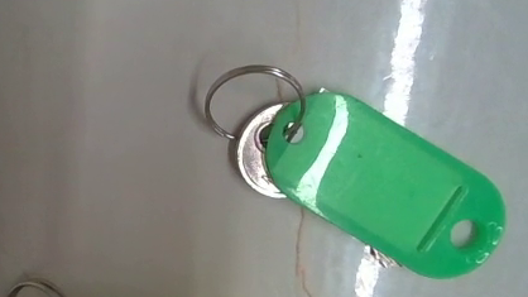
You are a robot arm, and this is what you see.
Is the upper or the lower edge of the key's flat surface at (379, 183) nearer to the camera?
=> The upper edge.
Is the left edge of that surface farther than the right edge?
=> Nope.
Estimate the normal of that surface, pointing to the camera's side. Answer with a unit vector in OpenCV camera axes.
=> [0.24, 0.13, -0.96]
